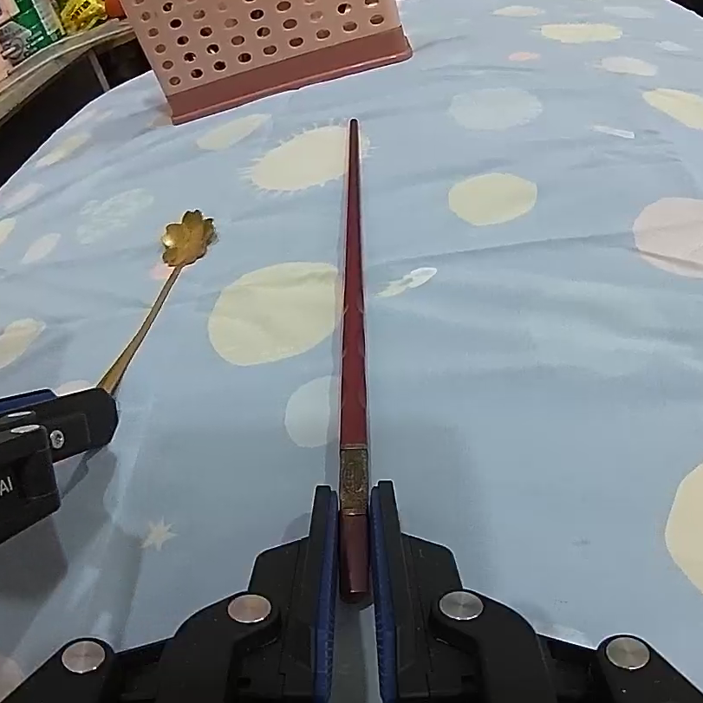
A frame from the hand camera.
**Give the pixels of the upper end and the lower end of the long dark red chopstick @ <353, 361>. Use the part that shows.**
<352, 119> and <355, 604>

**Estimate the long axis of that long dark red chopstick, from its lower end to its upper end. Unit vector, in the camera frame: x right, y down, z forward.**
(0.00, -0.73, 0.68)

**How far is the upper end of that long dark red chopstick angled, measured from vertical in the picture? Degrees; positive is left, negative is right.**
0

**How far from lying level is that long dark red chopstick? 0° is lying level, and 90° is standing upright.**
1°

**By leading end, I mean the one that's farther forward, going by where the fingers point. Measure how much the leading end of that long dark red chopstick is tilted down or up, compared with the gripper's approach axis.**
34° up

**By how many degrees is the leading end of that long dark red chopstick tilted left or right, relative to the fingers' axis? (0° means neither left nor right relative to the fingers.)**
1° left

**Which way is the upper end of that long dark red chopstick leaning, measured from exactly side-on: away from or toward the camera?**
Away

